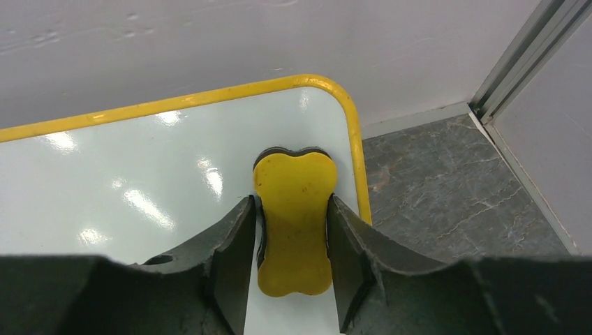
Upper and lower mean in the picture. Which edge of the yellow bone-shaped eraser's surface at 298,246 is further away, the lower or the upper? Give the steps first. Normal (right, down, forward): x=0.03, y=0.18, z=-0.98
Result: Lower
